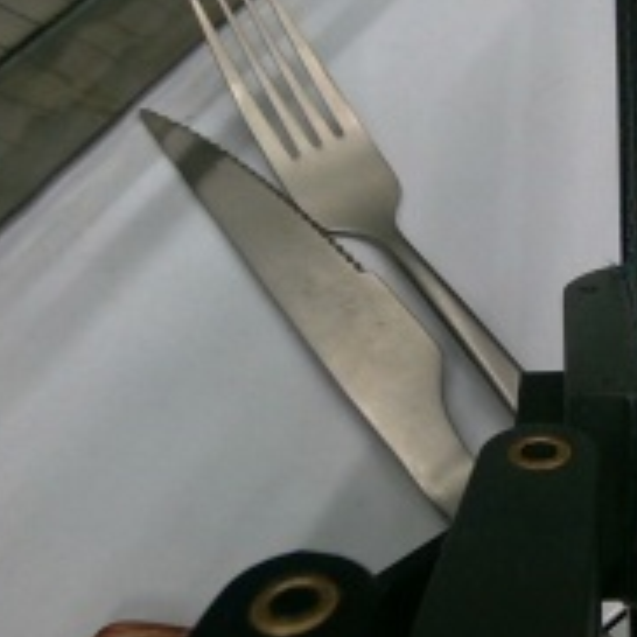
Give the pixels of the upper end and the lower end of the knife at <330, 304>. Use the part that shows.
<159, 99> and <484, 488>
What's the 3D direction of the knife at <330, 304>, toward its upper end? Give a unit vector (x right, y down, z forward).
[-0.55, -0.69, 0.47]
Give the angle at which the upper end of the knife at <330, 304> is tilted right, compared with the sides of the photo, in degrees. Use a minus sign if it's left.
-40
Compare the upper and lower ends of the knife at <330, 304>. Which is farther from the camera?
upper
